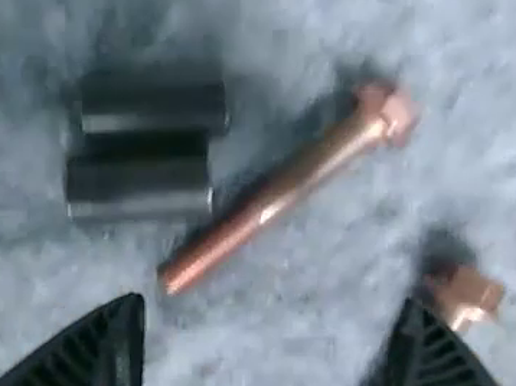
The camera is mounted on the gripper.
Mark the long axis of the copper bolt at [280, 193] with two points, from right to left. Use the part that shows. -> [403, 94] and [162, 287]
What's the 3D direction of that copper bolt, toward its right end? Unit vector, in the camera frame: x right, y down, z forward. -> [0.78, -0.63, -0.03]
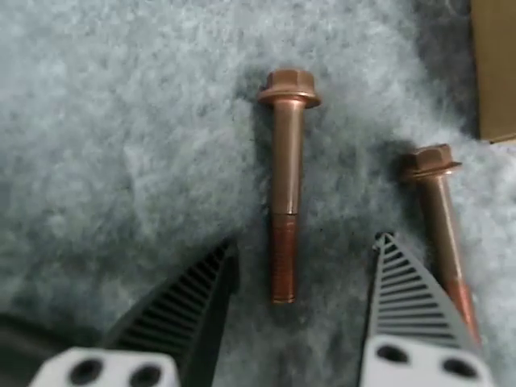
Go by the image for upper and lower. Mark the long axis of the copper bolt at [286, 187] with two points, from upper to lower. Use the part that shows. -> [291, 69] and [281, 303]
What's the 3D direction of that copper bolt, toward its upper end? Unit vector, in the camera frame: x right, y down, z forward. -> [0.05, -1.00, 0.04]
